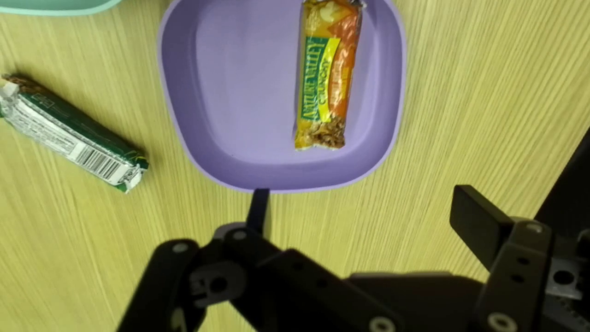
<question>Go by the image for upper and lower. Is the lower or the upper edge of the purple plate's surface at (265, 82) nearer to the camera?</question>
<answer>Upper.</answer>
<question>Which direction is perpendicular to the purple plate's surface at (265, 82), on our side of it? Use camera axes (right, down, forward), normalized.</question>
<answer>(-0.01, 0.55, -0.84)</answer>
